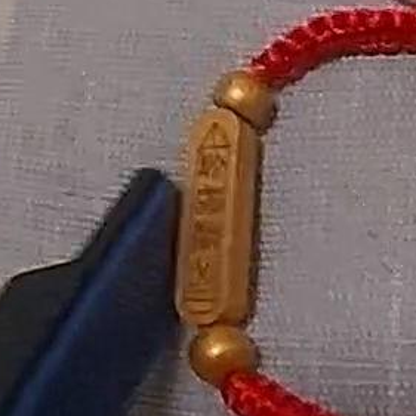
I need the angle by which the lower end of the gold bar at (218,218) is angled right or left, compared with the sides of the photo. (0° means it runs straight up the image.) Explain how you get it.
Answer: Ends: lower (212,329); upper (228,108)
Result: 4° left
